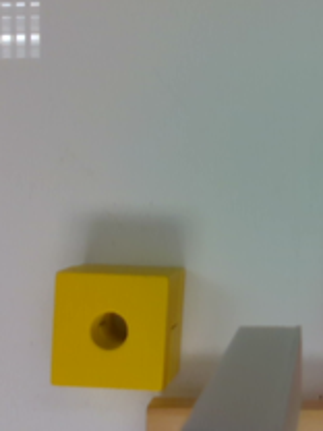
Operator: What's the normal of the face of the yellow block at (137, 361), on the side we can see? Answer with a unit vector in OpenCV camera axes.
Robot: (-0.27, 0.03, -0.96)
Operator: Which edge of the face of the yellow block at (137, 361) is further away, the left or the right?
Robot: the left edge
